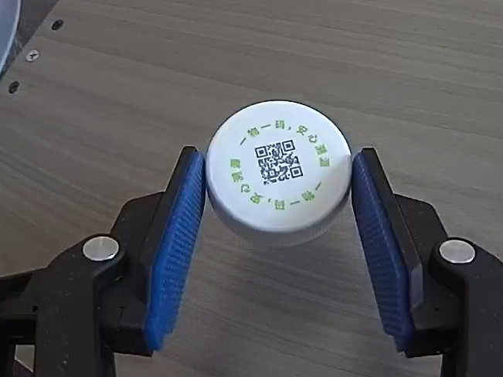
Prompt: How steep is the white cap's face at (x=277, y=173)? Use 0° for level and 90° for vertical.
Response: 9°

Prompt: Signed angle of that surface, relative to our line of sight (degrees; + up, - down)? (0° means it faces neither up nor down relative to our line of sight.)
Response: 19

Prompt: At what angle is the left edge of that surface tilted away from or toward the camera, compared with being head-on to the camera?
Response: Away from the camera by 1°

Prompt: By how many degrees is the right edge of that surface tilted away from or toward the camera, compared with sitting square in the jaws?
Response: Toward the camera by 1°

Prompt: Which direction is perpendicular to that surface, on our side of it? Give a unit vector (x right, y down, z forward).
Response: x=-0.06, y=-0.30, z=-0.95

